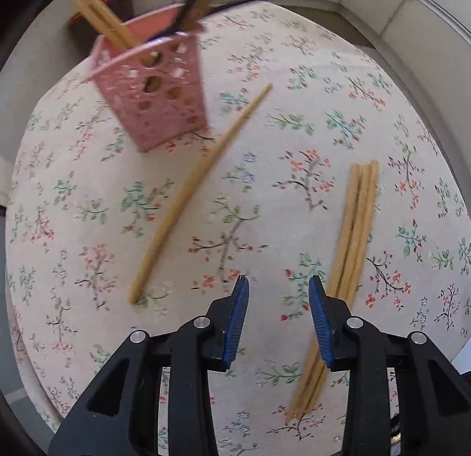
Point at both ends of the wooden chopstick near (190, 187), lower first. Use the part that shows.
(129, 302) and (272, 85)
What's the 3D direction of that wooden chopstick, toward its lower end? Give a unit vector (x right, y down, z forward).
[-0.49, 0.86, -0.15]
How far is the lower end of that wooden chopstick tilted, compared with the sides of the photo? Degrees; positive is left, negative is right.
33
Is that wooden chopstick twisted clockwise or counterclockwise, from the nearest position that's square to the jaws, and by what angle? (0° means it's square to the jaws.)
30 degrees clockwise.
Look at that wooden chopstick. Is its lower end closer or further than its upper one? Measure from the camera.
Closer.
